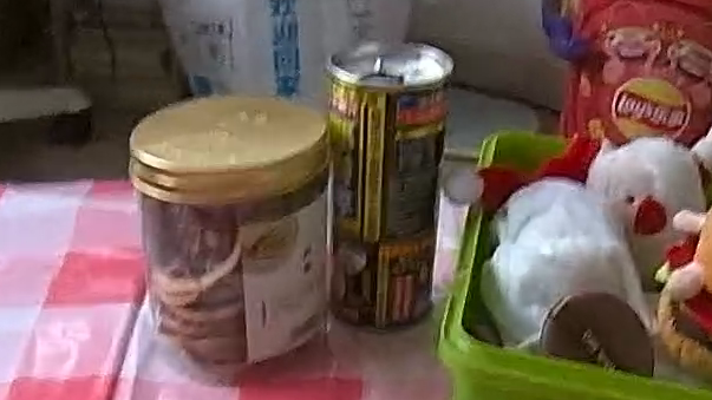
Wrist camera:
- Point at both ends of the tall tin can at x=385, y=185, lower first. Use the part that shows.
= x=381, y=330 and x=388, y=41
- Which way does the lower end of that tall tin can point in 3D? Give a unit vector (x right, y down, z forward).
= (0.00, 0.89, 0.45)
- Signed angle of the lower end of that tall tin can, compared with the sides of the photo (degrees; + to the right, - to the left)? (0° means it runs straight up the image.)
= -1
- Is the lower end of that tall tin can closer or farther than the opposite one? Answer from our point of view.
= Farther.
